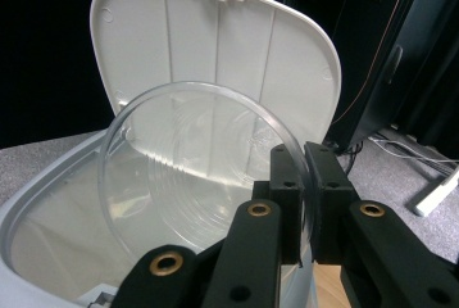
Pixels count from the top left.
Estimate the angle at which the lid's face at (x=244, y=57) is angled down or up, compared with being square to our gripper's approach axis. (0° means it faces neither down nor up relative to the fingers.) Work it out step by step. Normal (right, down, forward): (-0.33, 0.61, -0.72)
Fingers: (0.14, -0.31, 0.94)
Result: down by 21°
